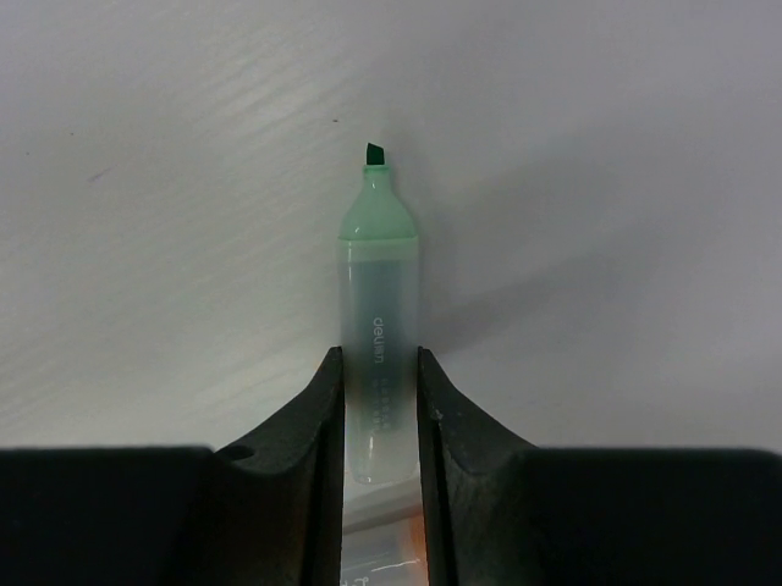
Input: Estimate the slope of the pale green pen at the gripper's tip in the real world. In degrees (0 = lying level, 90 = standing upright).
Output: 0°.
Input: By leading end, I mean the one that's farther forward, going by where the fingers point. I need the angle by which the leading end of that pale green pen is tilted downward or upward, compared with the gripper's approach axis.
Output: Up by 55°.
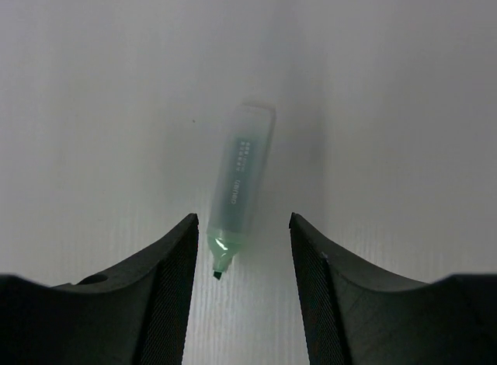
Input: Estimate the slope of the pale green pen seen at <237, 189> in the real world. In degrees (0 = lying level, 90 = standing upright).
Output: 1°.
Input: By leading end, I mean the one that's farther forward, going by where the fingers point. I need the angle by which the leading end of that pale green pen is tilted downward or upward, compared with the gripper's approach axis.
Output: Up by 42°.
